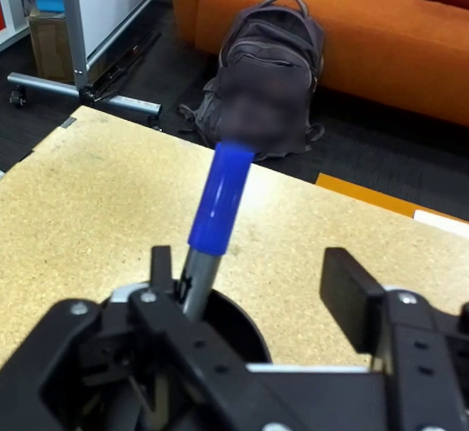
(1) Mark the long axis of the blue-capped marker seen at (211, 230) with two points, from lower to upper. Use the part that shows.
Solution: (187, 318) and (236, 143)
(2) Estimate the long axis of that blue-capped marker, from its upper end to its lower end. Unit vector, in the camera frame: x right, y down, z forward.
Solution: [-0.27, 0.96, 0.04]
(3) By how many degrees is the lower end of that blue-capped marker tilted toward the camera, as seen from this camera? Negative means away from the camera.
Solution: -5
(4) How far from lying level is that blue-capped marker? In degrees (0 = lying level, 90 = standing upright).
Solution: 46°
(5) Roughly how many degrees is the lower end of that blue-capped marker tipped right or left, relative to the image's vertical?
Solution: 16° left
